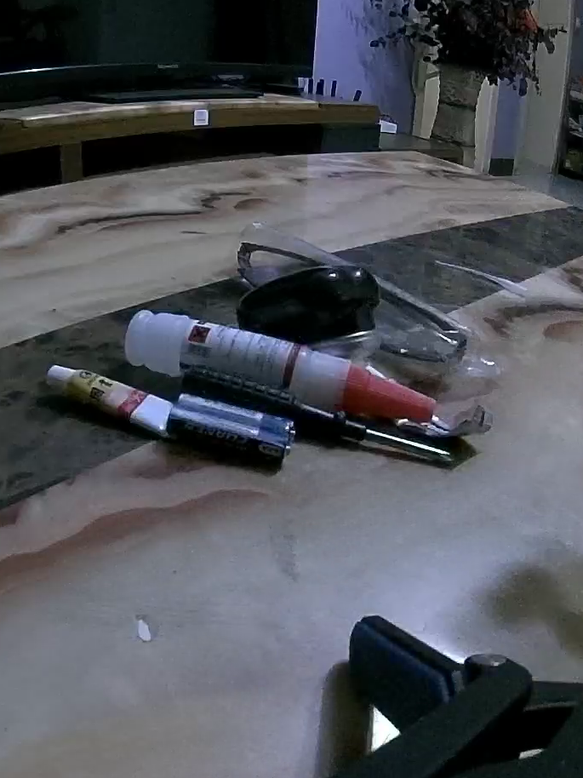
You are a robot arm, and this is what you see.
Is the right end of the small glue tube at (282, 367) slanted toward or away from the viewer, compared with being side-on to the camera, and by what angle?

Toward by 5 degrees

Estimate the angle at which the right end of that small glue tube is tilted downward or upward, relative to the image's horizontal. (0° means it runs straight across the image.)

Down by 16 degrees

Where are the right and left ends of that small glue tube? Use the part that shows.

(433, 412) and (128, 327)

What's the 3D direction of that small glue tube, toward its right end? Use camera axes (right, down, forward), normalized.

[0.96, 0.27, -0.06]

